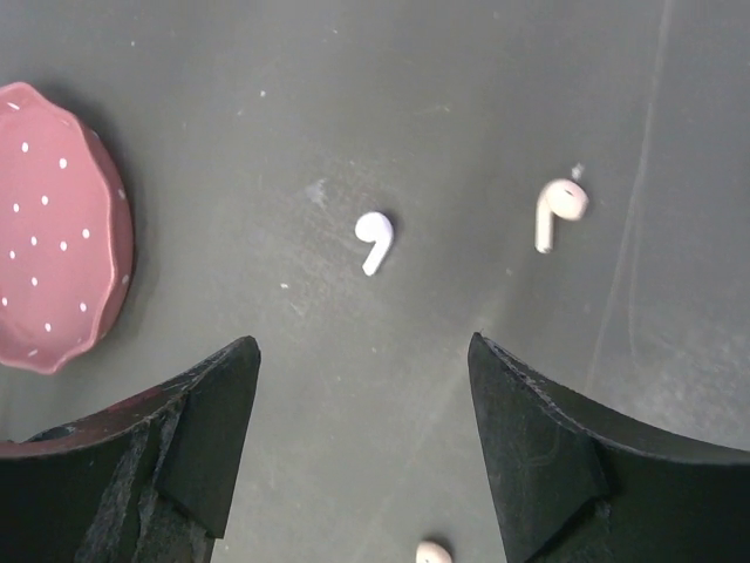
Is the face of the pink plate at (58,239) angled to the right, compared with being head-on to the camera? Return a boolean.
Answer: False
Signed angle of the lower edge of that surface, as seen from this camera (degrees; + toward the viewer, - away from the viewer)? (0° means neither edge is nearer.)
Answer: -6
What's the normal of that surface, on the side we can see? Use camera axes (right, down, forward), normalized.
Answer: x=-0.39, y=0.11, z=-0.91
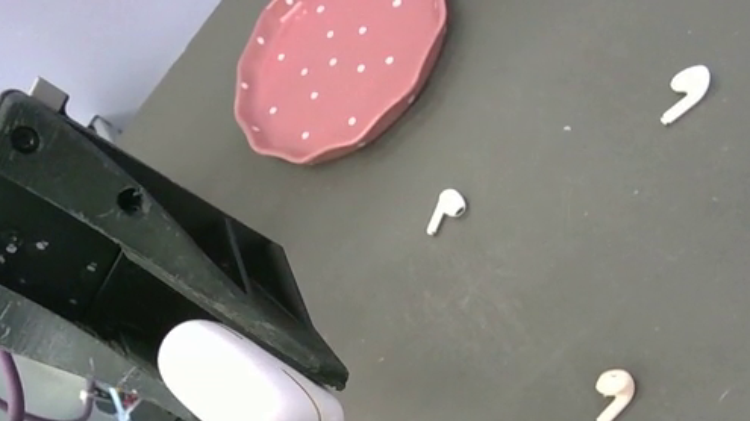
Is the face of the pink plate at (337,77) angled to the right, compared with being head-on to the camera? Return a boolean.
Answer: False
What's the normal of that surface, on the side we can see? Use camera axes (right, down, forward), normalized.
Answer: x=-0.48, y=-0.41, z=-0.78
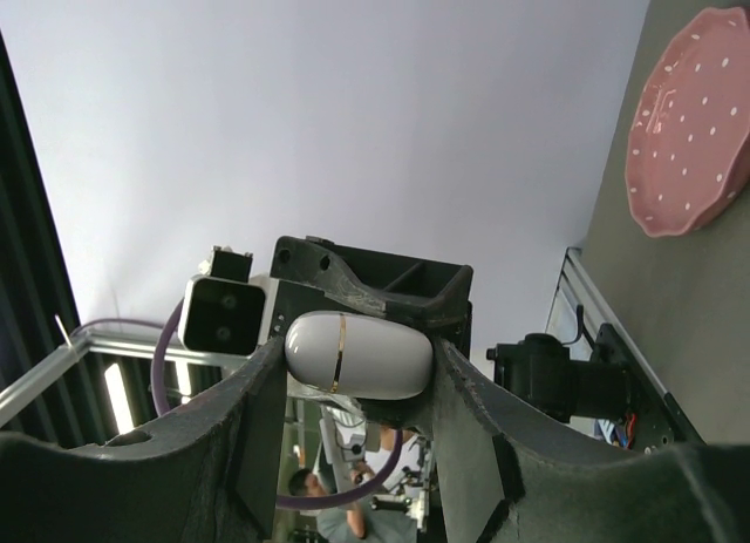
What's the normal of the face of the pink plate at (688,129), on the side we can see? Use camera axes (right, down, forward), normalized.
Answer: x=-1.00, y=-0.07, z=0.07
